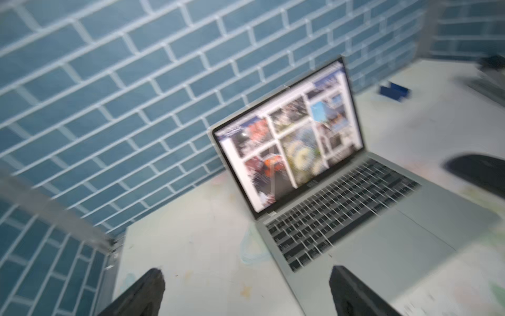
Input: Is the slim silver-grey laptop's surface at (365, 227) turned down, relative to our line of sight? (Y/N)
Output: N
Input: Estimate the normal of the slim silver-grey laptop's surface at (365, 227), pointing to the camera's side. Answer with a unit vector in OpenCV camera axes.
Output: (-0.31, -0.73, -0.60)
